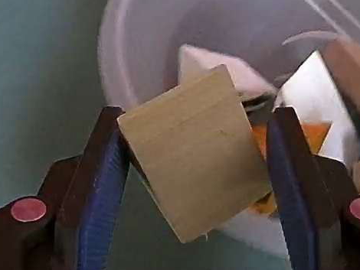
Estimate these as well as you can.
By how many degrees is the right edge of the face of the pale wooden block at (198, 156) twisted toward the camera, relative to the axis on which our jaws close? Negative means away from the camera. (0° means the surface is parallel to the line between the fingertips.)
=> -14
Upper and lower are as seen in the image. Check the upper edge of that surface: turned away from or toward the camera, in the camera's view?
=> Toward.
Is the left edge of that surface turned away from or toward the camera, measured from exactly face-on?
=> Toward.
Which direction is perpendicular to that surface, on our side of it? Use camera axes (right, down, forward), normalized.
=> x=0.21, y=0.18, z=-0.96
